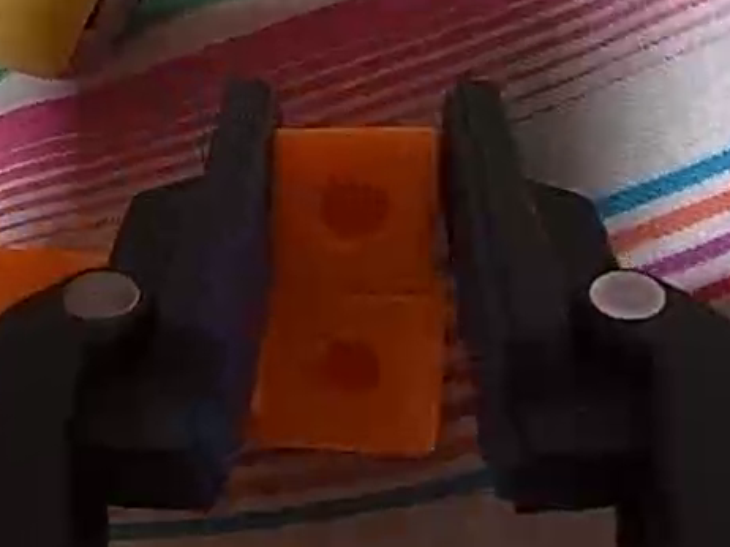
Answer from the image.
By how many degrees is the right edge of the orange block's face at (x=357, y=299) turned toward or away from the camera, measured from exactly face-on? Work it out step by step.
Normal (right, down, forward): (-0.10, 0.11, -0.99)
Result: 6° toward the camera

